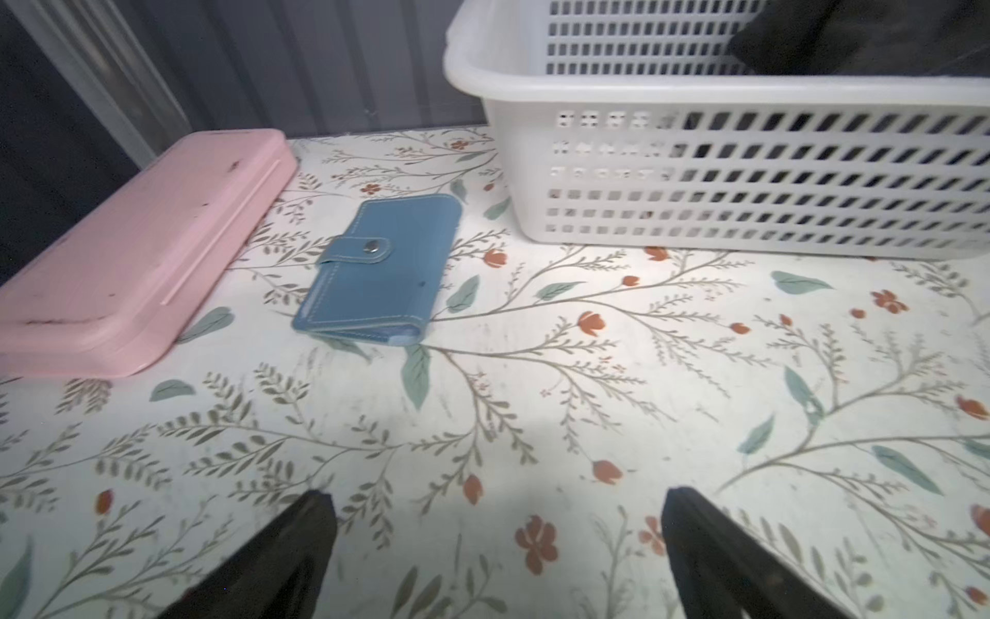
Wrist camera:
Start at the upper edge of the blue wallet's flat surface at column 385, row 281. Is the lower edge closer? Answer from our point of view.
Yes.

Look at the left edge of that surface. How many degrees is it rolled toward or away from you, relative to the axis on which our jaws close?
Away by 7 degrees.

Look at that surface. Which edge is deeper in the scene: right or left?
Left.

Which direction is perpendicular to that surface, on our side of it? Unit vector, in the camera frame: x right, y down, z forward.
[-0.12, -0.63, -0.77]

